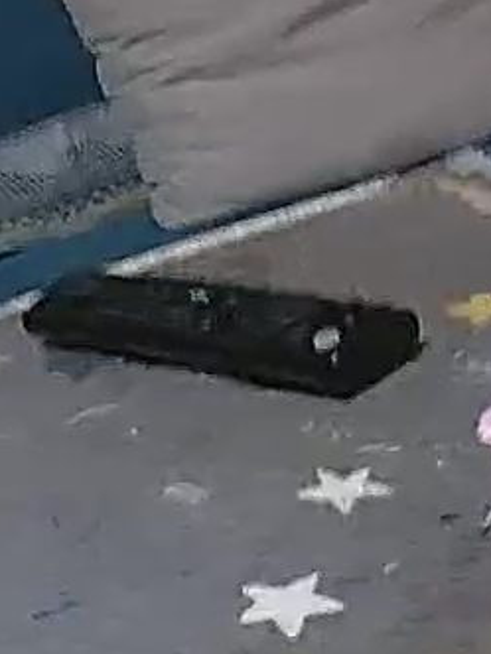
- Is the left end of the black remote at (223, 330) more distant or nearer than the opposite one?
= More distant
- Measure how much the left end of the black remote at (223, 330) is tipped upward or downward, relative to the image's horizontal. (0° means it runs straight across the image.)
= 9 deg upward
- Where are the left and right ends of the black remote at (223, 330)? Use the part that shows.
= (25, 303) and (419, 364)
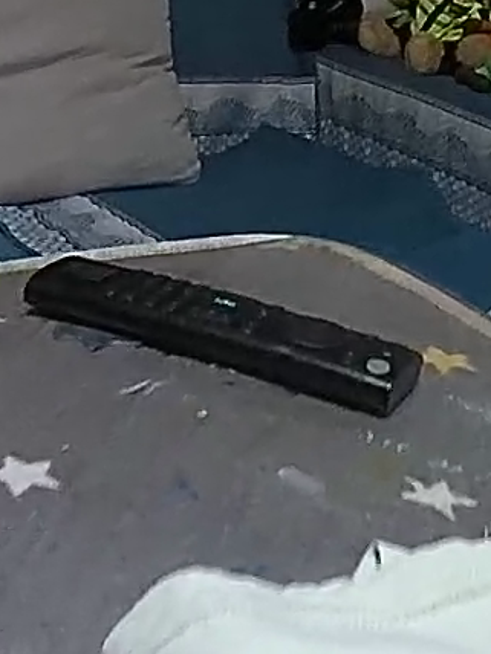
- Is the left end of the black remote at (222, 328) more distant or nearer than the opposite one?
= More distant
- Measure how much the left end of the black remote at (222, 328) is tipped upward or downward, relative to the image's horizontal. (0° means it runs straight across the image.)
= 18 deg upward
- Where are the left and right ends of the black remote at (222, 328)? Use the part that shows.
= (30, 272) and (412, 392)
